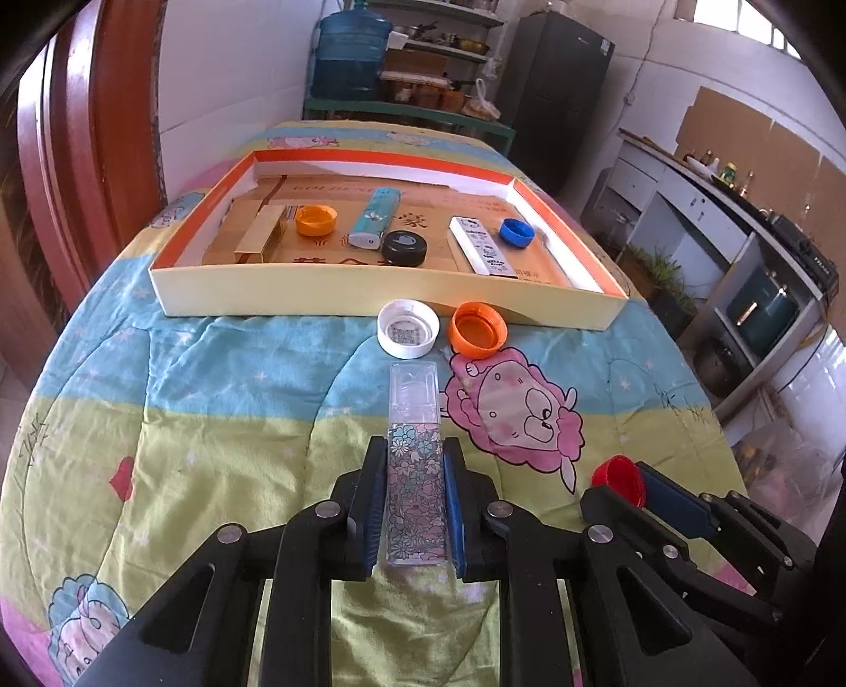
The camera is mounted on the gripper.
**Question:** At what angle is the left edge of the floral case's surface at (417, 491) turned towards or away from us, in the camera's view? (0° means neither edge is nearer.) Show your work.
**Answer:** Normal (right, down, forward): [0.06, -0.58, -0.81]
Result: 3 degrees towards us.

